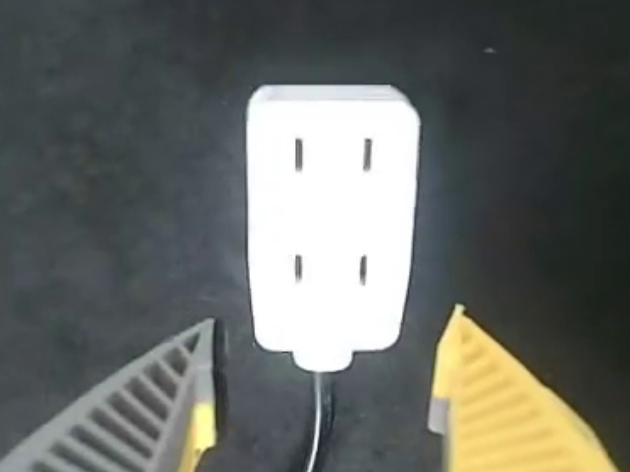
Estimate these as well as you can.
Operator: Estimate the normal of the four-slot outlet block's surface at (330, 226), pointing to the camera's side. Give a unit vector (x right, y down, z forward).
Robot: (0.00, 0.40, -0.92)
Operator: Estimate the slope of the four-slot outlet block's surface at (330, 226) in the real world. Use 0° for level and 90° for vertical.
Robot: 1 degree
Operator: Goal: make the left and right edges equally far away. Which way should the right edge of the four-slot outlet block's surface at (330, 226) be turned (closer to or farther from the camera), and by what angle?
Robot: turn it closer to the camera by 1 degree
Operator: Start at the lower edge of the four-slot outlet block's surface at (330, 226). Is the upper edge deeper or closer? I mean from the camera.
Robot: closer
